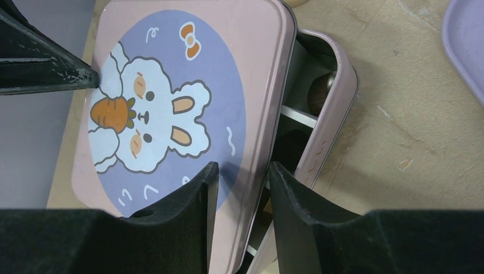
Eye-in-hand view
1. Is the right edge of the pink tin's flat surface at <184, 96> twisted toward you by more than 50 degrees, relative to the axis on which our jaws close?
No
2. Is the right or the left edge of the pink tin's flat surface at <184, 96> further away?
Left
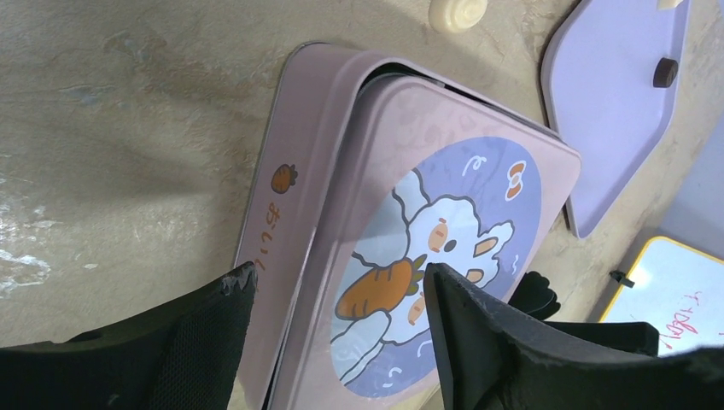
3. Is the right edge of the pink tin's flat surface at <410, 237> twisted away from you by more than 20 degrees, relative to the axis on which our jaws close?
Yes
